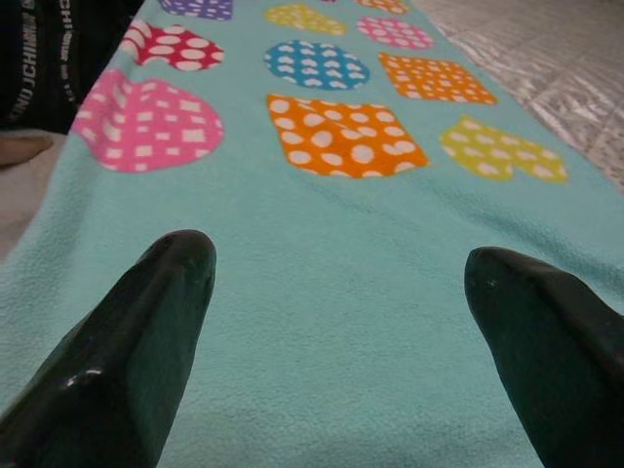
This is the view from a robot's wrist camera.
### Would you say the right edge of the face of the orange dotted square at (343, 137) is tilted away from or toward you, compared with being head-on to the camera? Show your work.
Normal (right, down, forward): [0.17, -0.72, -0.67]
Result: away

